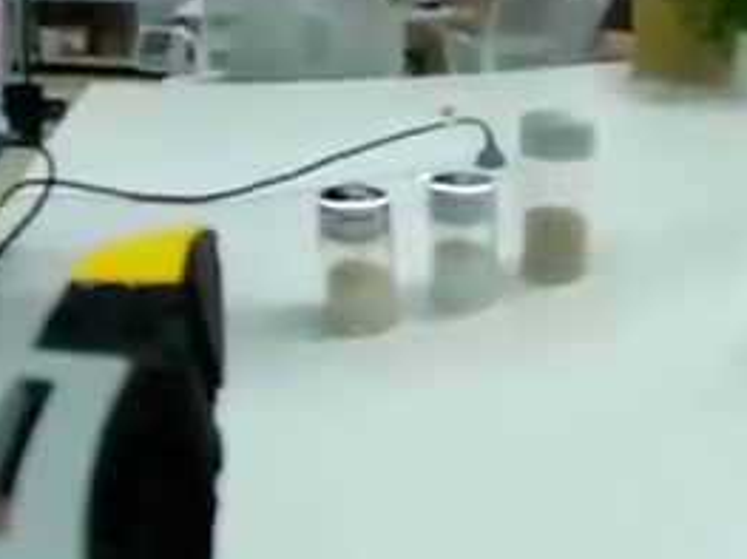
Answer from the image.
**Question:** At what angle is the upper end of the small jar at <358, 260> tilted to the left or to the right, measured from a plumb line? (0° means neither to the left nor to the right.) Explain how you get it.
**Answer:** Ends: upper <353, 185>; lower <366, 333>
Axis, lower to upper (right, down, forward): (-0.05, -0.89, -0.45)
Up: (-0.04, -0.87, -0.49)
Result: 0 deg

